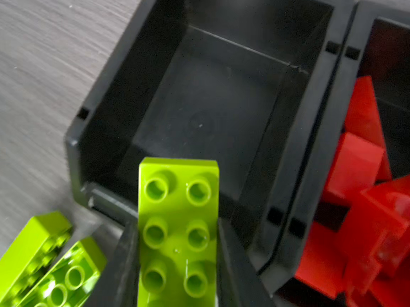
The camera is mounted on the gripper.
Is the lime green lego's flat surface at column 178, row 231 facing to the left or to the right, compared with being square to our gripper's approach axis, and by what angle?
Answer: 0 degrees
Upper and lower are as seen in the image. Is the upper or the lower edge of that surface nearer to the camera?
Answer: Upper
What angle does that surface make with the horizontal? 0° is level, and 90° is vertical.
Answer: 14 degrees
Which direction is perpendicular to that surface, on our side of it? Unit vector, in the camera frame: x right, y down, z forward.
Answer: [0.09, 0.12, -0.99]
